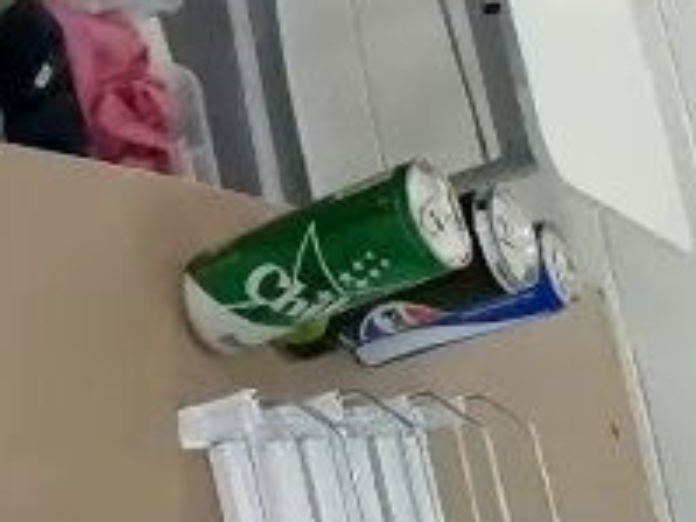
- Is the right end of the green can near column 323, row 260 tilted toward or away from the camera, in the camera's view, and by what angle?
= 31 degrees toward the camera
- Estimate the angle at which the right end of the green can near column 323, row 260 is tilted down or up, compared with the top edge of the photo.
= 24 degrees up
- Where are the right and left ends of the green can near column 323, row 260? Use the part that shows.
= column 459, row 202 and column 189, row 322
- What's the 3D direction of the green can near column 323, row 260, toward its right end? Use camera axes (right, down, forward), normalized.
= [0.80, -0.34, -0.49]
